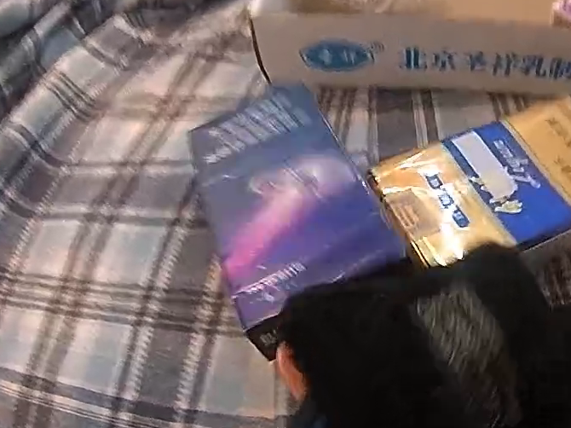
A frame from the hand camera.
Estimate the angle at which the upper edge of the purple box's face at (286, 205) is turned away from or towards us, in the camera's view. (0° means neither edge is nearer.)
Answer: Away by 42°.
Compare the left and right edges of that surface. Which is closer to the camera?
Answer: Right.
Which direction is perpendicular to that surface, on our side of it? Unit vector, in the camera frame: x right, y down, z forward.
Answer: (-0.32, -0.62, -0.71)
